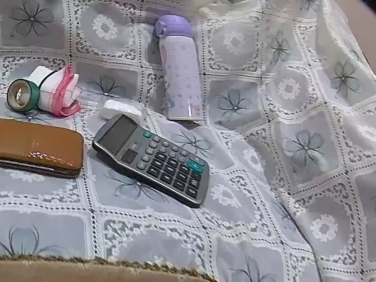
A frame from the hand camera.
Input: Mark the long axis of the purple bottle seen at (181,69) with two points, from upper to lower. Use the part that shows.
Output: (171,14) and (186,124)
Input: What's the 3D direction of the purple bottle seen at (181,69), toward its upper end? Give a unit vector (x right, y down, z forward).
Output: x=-0.01, y=-1.00, z=-0.04
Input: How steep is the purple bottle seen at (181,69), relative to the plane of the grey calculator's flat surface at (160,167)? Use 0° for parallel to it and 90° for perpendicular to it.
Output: 55 degrees.
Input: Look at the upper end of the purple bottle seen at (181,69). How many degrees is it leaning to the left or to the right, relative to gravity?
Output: 27 degrees to the left.
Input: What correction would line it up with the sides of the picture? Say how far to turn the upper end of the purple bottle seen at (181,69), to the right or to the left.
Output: Turn it 8 degrees to the right.
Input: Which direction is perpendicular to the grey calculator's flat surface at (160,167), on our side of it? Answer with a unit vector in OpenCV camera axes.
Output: x=0.42, y=-0.81, z=-0.41
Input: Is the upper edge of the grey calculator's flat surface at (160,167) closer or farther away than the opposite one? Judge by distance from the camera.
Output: Farther away.
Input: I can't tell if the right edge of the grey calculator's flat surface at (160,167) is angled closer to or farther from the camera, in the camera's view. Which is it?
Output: Farther from the camera.
